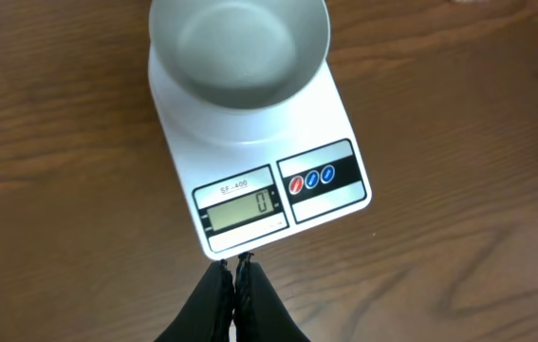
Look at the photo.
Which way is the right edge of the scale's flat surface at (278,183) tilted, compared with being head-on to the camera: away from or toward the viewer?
Away from the viewer
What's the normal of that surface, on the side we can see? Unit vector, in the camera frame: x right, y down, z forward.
[0.22, -0.03, -0.98]
